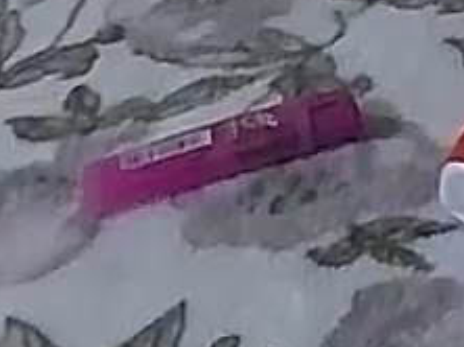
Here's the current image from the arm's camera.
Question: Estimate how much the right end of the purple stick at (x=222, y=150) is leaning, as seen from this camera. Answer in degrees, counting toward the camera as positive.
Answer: 0

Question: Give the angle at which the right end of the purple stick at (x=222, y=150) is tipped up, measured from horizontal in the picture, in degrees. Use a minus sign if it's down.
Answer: 18

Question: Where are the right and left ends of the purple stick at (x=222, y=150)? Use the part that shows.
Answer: (x=365, y=108) and (x=81, y=198)

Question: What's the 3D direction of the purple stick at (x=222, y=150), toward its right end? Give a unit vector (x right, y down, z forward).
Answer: [0.95, -0.30, 0.00]

